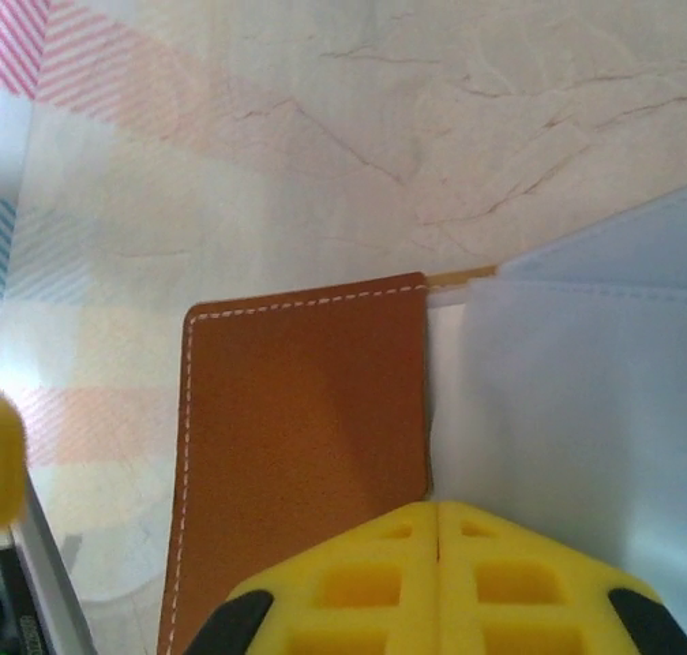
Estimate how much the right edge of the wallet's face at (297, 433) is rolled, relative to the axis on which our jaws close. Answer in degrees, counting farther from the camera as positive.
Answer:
-14
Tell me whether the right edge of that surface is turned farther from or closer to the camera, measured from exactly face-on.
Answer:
Closer
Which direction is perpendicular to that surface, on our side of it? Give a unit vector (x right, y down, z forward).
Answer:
[-0.41, -0.14, -0.90]
